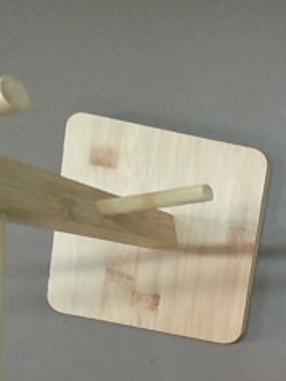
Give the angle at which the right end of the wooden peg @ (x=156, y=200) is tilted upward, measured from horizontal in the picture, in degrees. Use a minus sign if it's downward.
8

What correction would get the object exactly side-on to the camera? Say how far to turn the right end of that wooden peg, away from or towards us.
Turn it 39° away from us

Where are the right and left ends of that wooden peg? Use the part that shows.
(x=212, y=191) and (x=97, y=209)

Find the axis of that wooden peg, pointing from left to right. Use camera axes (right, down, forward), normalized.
[0.75, -0.17, -0.64]

